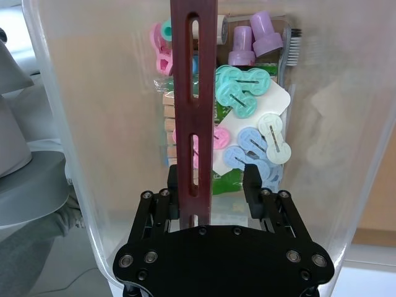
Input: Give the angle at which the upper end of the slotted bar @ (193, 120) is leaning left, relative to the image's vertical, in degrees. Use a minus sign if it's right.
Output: 1
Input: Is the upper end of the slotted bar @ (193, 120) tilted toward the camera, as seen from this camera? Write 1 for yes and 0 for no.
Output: 1
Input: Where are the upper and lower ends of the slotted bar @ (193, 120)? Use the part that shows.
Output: (191, 0) and (194, 228)
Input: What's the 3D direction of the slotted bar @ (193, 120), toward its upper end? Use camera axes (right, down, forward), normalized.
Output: [-0.01, -0.90, -0.43]
